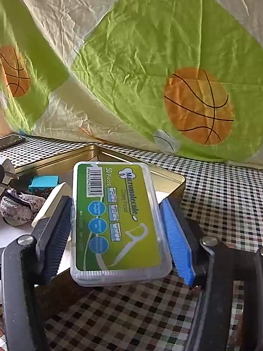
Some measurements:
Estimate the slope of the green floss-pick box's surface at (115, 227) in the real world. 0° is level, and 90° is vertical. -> 25°
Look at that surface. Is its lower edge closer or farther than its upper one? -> closer
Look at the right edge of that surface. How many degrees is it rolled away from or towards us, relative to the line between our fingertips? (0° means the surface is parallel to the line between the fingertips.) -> away from us by 2°
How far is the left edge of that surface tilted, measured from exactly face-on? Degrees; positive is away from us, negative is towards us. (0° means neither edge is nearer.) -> -3
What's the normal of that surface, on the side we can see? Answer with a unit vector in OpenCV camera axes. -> [0.10, -0.60, -0.79]
